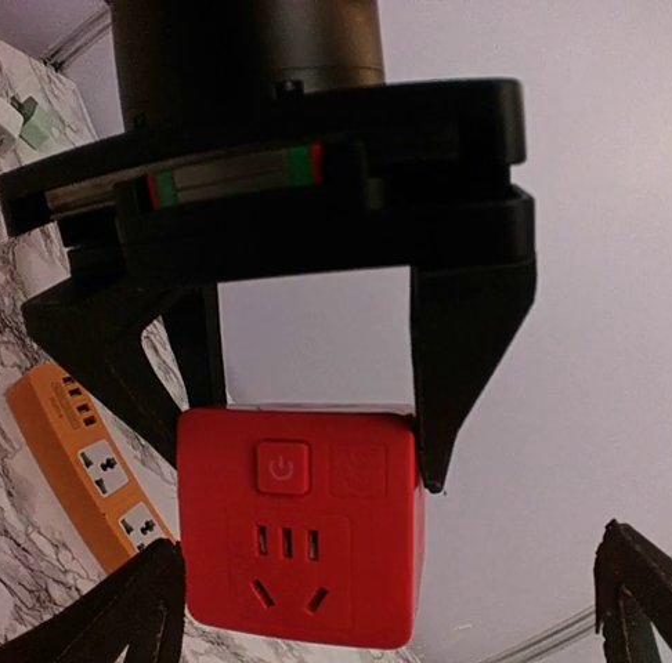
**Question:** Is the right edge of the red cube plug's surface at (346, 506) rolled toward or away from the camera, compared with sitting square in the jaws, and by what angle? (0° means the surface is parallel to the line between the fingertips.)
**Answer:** 4 degrees toward the camera

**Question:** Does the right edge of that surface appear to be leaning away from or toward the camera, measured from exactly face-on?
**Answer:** toward the camera

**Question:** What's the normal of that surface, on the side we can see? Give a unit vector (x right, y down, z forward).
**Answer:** [-0.16, -0.14, -0.98]

